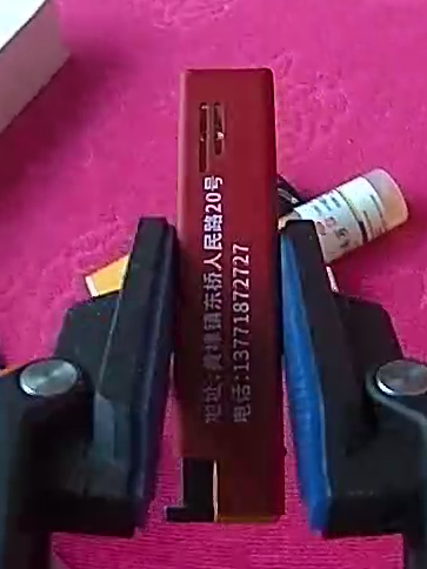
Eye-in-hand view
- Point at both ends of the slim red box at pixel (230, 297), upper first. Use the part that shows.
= (228, 67) and (232, 523)
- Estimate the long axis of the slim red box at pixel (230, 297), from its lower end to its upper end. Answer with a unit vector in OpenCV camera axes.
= x=0.00, y=-0.97, z=0.23
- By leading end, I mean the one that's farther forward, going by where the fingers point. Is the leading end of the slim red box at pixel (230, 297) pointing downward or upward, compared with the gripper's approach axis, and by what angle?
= 43° up
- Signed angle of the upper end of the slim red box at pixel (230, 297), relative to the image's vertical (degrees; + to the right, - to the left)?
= -1
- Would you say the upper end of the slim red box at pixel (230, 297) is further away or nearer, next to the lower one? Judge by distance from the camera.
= further away
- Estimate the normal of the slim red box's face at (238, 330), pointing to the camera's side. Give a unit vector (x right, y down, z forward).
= x=-0.07, y=-0.21, z=-0.98
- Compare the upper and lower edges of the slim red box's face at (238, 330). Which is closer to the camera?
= lower
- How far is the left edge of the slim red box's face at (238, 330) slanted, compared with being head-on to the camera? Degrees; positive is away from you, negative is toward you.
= 2
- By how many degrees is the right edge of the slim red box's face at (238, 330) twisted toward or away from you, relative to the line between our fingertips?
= 3° toward
